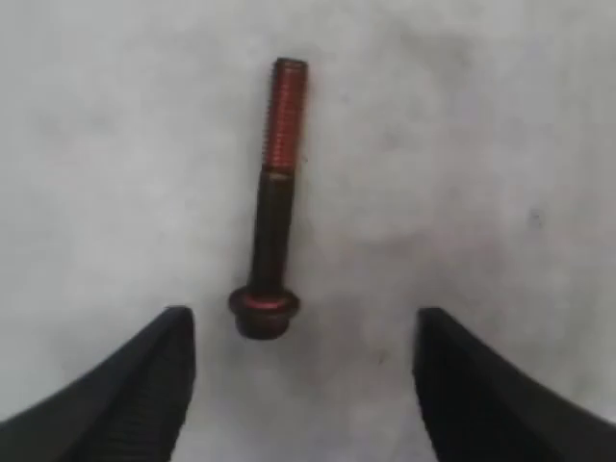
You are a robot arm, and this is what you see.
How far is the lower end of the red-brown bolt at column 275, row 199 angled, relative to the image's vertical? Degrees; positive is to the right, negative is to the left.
-7

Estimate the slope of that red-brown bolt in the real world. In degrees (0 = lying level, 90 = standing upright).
3°

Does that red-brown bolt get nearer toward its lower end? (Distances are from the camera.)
no

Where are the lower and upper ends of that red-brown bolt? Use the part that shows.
column 257, row 339 and column 292, row 58

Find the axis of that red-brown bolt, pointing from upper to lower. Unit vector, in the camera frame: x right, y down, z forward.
(-0.14, 0.95, 0.29)

